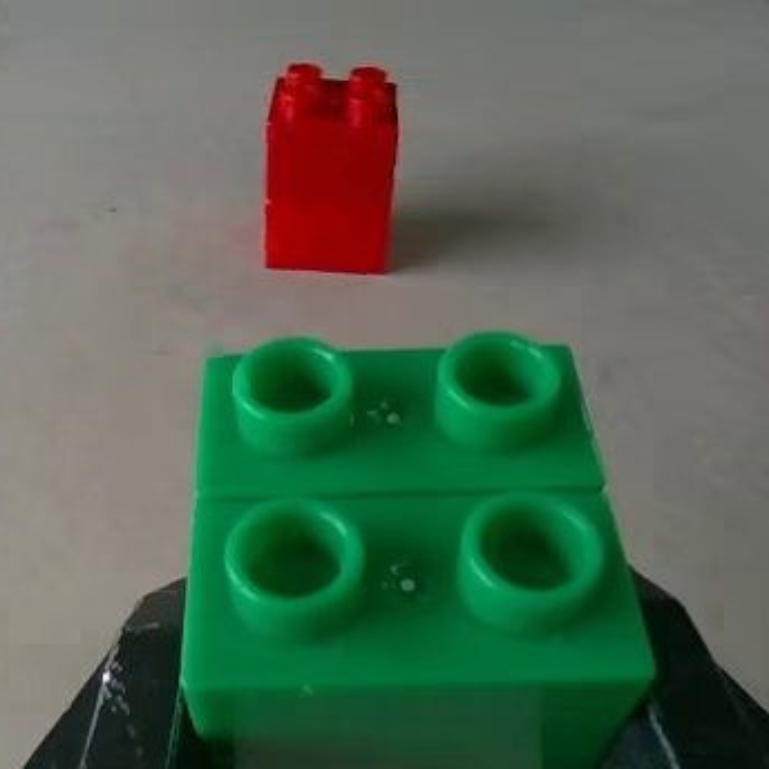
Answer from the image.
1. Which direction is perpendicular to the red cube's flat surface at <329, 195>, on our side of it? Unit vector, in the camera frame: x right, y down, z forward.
x=-0.04, y=0.53, z=-0.85
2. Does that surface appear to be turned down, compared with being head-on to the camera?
Yes
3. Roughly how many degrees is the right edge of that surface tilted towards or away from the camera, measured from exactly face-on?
Towards by 5°
